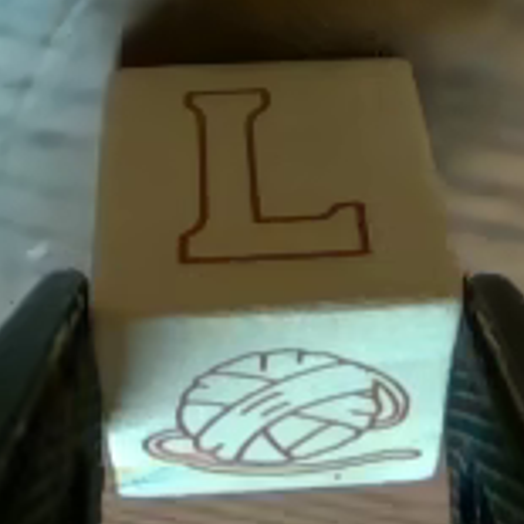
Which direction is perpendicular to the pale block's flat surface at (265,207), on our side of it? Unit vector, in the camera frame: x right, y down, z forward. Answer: [0.01, -0.60, -0.80]
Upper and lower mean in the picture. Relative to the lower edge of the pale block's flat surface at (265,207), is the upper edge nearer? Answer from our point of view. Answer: no
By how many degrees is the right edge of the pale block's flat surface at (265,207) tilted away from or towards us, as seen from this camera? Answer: away by 1°
